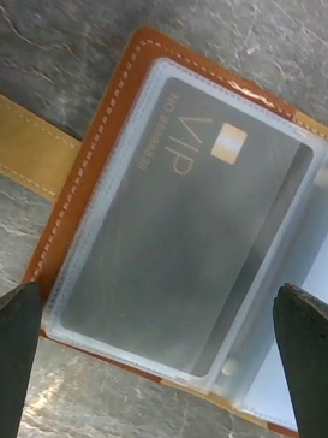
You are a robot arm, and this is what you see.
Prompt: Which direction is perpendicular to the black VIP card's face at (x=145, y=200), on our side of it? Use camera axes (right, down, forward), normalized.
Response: [0.15, 0.16, -0.98]

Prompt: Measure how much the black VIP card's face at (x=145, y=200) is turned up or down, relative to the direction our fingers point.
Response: 39 degrees up.

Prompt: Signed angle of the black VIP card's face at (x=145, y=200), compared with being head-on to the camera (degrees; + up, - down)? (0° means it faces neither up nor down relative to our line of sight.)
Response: -7

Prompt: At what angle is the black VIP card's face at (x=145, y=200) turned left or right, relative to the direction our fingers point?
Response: 10 degrees right.

